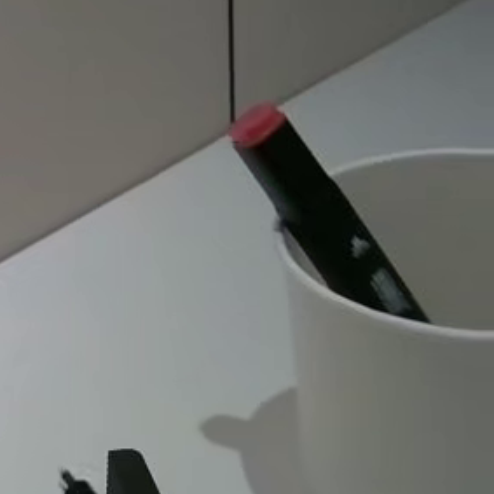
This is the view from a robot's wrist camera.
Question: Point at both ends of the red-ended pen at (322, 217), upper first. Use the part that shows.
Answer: (245, 113) and (404, 331)

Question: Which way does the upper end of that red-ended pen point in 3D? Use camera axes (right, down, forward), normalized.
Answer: x=-0.51, y=-0.70, z=-0.50

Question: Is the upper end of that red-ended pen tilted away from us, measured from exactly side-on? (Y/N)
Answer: N

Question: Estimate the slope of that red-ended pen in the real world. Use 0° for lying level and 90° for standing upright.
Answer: 53 degrees.

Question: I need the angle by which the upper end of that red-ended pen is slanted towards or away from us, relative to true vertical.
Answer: Towards by 7 degrees.

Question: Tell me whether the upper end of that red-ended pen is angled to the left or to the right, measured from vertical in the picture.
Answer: Left.

